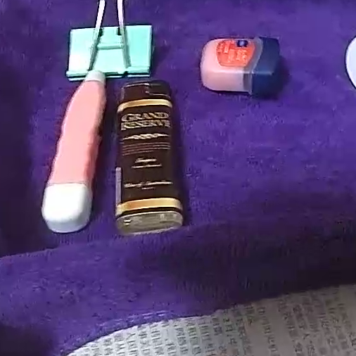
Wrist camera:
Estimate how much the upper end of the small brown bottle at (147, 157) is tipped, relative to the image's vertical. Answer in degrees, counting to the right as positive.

-1

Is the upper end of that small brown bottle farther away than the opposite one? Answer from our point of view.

yes

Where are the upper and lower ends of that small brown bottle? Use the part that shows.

(147, 80) and (149, 233)

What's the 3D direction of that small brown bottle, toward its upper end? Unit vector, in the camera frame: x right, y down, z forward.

(-0.06, -0.75, 0.66)

